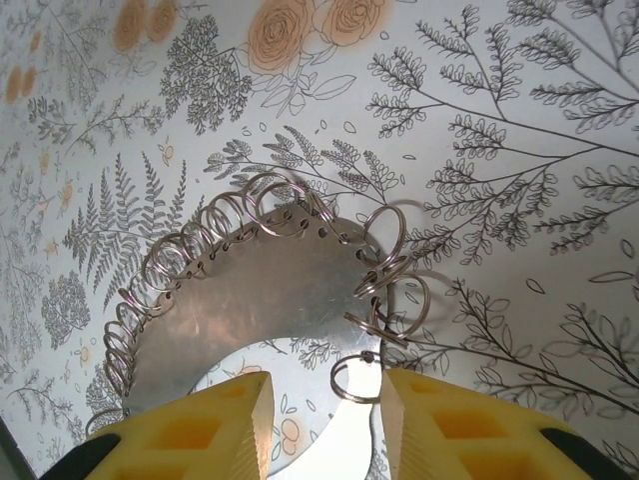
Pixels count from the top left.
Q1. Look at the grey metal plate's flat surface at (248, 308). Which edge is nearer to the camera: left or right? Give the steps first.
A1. Normal (right, down, forward): [-0.56, -0.09, -0.82]
Result: The right edge.

